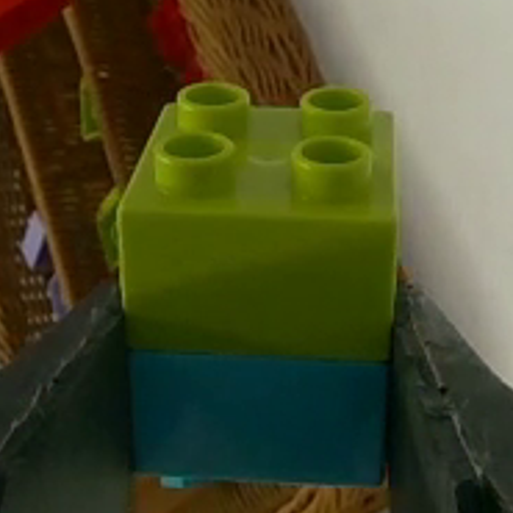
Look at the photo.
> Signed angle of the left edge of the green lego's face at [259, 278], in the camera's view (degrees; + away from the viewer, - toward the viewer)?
8
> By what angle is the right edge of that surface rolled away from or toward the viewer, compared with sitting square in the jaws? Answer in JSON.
{"direction": "toward", "degrees": 4}
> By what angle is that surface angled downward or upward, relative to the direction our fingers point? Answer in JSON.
{"direction": "up", "degrees": 30}
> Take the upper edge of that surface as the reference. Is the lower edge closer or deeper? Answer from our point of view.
Deeper
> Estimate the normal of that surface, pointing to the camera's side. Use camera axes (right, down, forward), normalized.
x=-0.13, y=0.41, z=-0.90
